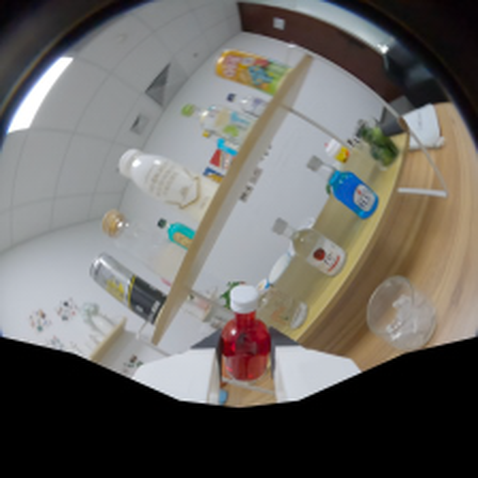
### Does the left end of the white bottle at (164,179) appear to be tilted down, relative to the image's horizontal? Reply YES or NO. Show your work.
Ends: left (120,159); right (210,201)
Result: NO

